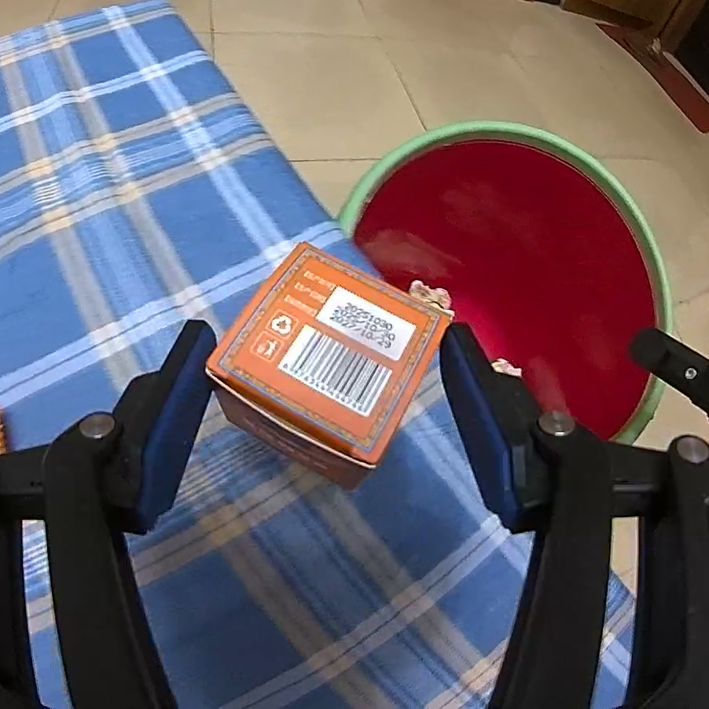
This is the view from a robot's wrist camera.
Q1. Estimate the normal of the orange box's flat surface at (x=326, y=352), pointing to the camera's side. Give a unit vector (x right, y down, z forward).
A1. x=0.16, y=-0.33, z=-0.93

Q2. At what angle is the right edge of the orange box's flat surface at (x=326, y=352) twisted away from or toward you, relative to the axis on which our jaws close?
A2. 6 degrees away from me

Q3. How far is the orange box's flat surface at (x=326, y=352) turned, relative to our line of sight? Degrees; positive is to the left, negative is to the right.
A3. -7

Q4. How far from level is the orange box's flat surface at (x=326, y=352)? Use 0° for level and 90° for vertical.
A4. 4 degrees

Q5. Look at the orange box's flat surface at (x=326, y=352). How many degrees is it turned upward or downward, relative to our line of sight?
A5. 20 degrees upward

